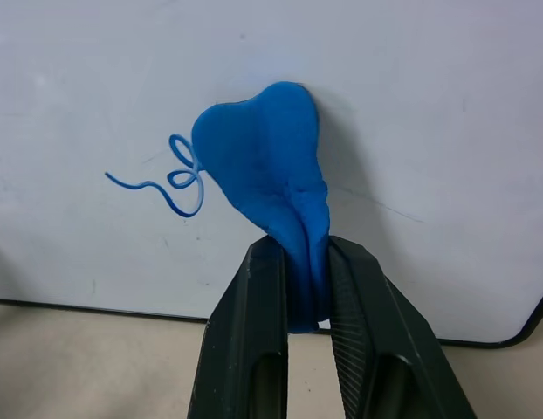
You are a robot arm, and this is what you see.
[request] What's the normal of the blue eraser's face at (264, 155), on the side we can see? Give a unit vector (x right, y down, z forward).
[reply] x=0.07, y=0.06, z=-1.00
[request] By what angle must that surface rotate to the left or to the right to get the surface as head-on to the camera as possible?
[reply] Turn it left by 3°.
